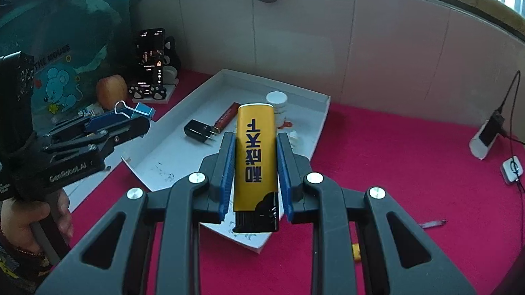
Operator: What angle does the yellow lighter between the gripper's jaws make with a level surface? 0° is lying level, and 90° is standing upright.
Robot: 20 deg
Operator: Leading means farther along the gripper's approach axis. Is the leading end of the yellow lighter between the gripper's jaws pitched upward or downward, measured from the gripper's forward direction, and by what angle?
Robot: up by 39 deg
